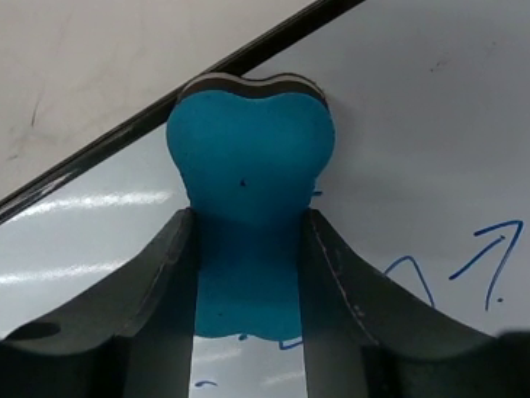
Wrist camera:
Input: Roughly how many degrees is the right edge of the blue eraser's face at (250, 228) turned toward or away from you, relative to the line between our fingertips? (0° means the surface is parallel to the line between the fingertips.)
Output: 0°
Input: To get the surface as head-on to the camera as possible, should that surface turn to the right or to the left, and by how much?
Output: 0°
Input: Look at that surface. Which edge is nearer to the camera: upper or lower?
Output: upper
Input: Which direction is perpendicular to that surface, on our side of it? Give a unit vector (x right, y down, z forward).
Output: x=0.02, y=0.50, z=-0.87
